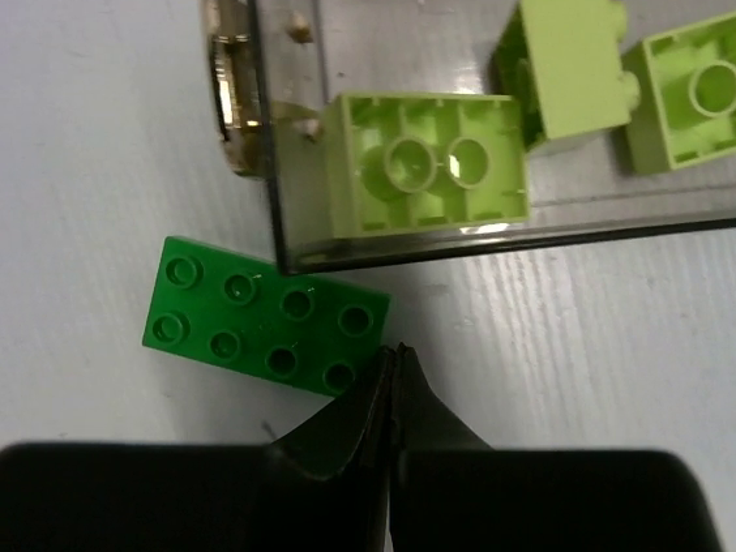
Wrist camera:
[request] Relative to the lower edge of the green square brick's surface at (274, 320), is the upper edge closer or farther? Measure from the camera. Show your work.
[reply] Normal (right, down, forward): x=-0.07, y=0.07, z=-0.99
Result: Closer.
